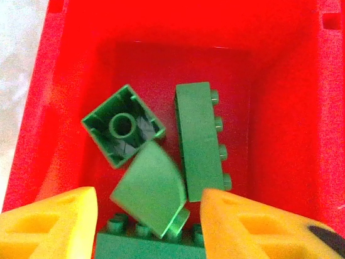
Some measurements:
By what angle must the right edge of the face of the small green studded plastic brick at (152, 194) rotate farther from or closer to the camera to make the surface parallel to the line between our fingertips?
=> turn it 2° closer to the camera
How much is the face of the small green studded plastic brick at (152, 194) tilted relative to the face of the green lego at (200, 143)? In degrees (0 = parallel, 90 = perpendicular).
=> 9°
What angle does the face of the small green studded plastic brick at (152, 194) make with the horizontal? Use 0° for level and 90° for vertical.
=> 8°
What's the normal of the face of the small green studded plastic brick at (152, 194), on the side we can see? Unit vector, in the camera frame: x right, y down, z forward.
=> (0.13, -0.10, -0.99)
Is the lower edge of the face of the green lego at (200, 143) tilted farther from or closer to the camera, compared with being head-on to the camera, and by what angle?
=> 5° closer to the camera
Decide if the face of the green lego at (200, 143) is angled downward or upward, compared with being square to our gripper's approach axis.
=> upward
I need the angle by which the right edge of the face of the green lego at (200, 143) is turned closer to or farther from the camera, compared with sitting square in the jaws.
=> 7° closer to the camera
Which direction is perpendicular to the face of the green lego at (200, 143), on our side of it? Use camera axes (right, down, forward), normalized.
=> (-0.03, -0.13, -0.99)
